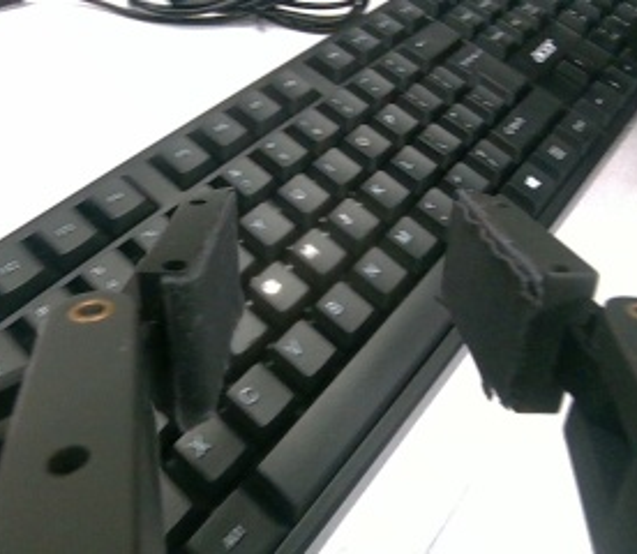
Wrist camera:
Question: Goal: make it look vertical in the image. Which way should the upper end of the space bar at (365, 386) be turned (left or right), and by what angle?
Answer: Turn it left by 39 deg

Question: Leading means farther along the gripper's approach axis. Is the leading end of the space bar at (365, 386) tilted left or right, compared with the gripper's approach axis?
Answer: Right

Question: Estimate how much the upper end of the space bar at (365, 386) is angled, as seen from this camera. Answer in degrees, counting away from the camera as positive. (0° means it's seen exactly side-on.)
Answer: 25

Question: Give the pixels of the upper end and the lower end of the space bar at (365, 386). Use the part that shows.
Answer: (454, 275) and (271, 503)

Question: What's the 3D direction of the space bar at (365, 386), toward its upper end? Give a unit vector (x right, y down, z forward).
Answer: [0.62, -0.62, 0.47]

